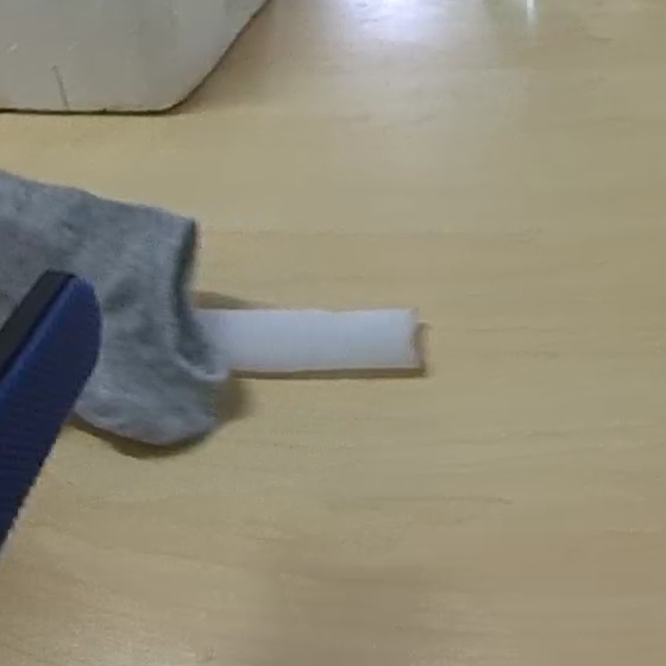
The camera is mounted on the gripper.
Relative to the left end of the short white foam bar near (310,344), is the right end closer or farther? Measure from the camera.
closer

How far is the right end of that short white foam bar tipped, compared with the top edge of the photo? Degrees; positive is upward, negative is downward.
-1

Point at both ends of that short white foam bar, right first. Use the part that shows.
(424,343) and (197,341)

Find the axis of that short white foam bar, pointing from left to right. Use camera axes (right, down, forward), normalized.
[0.98, -0.01, -0.18]

